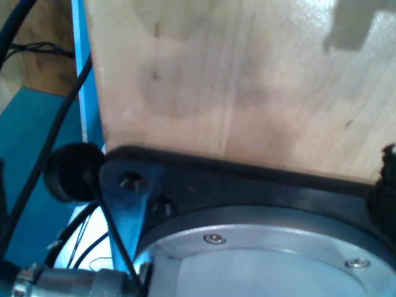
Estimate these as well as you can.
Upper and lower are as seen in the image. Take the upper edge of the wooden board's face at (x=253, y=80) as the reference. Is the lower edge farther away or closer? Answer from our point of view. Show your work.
Normal (right, down, forward): [-0.14, 0.70, -0.70]
Result: Farther away
